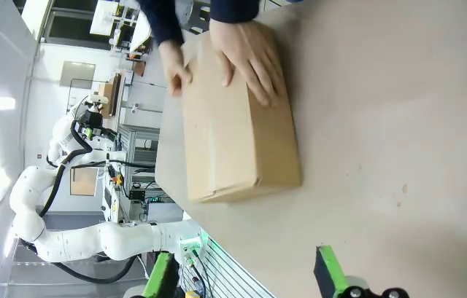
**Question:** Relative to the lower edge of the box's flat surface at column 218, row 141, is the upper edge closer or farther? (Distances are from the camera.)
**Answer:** Farther.

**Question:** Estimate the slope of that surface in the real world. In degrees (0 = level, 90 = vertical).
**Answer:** 1°.

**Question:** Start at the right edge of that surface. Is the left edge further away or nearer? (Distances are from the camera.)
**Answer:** Further away.

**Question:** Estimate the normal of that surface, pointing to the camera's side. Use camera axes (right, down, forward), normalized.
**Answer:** (-0.81, -0.10, -0.58)

